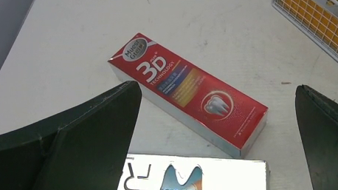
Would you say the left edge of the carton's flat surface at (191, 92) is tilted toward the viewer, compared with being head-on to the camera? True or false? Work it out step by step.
Normal (right, down, forward): [-0.21, -0.47, -0.86]
Result: false
